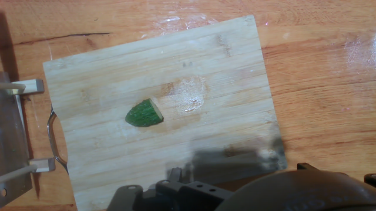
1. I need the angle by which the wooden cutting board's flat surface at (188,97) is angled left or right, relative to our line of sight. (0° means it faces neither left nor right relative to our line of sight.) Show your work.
Normal (right, down, forward): [-0.02, 0.02, -1.00]
Result: 1 deg left
